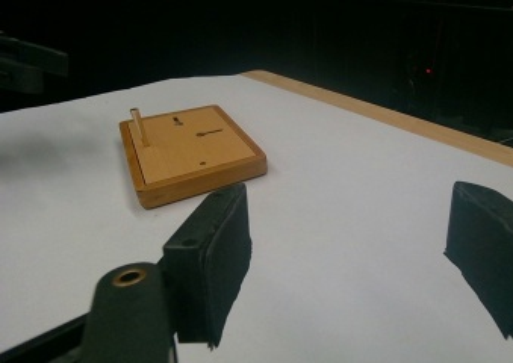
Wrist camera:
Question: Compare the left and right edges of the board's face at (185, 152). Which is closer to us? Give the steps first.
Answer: Normal (right, down, forward): x=-0.10, y=-0.83, z=-0.55
Result: Right.

